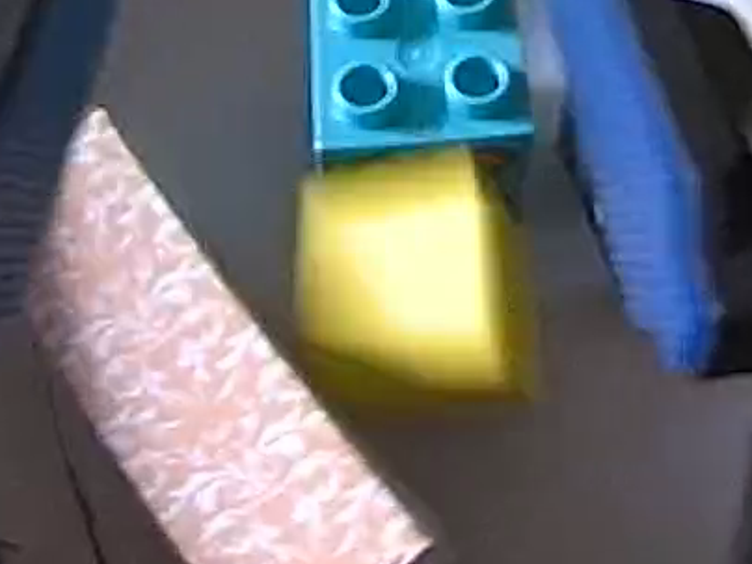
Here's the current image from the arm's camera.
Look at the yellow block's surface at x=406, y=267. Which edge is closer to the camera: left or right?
The right edge.

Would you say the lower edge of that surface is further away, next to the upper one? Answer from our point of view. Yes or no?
No.

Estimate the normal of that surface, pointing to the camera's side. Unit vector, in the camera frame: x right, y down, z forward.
[-0.18, -0.22, -0.96]

